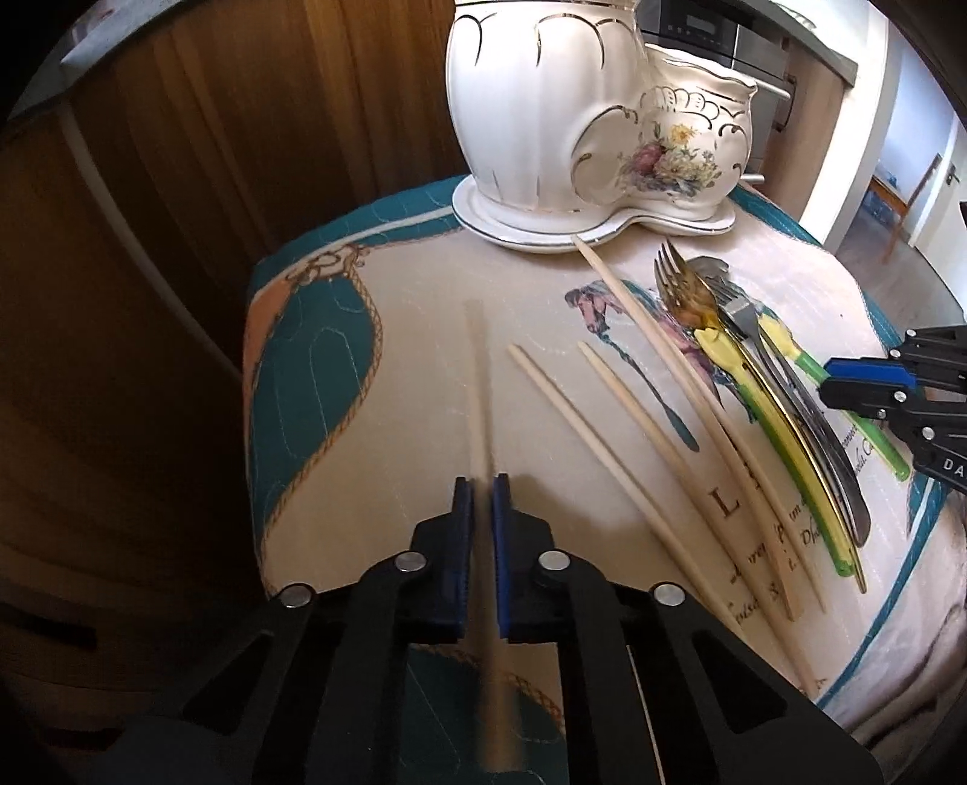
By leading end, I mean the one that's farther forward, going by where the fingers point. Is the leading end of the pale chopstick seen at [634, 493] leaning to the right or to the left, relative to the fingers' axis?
Left.
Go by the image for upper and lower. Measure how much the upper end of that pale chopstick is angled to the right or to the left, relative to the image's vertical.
38° left.
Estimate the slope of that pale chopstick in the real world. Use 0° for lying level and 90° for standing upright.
1°.
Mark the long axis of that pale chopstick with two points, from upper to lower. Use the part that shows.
[511, 344] and [745, 645]
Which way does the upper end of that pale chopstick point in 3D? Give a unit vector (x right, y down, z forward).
[-0.52, -0.71, 0.48]
